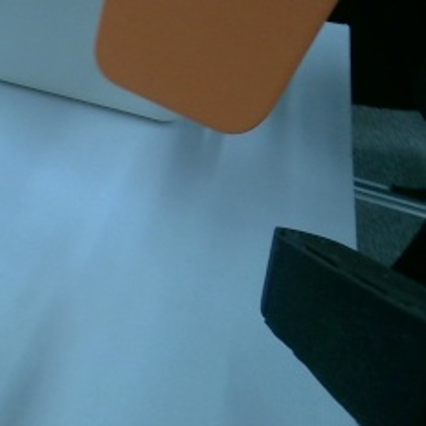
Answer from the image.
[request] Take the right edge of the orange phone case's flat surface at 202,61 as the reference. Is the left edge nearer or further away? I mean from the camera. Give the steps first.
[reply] Normal (right, down, forward): (-0.30, 0.50, -0.81)
Result: further away
